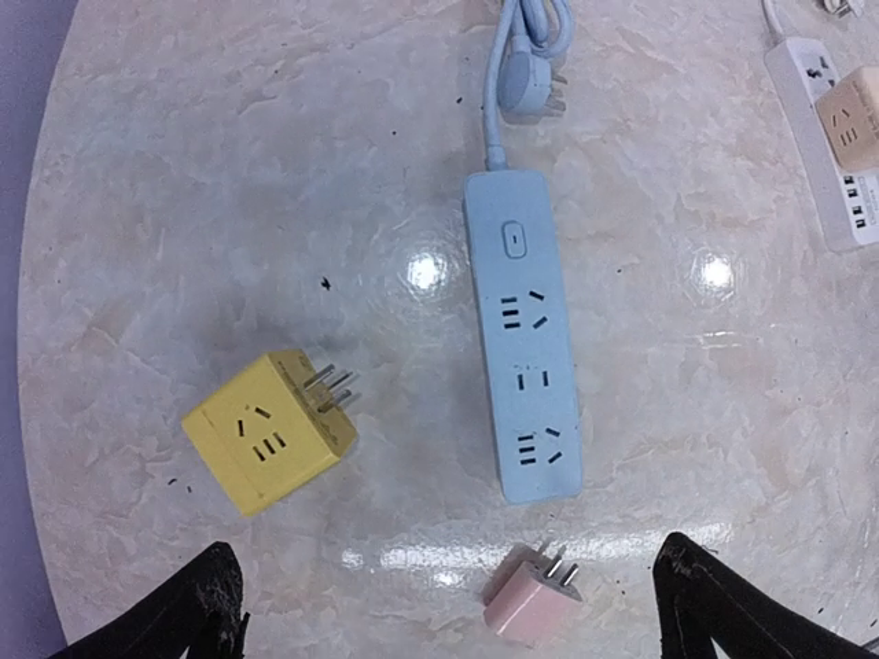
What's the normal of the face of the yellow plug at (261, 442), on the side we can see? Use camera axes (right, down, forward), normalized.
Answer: (0.02, -0.02, -1.00)
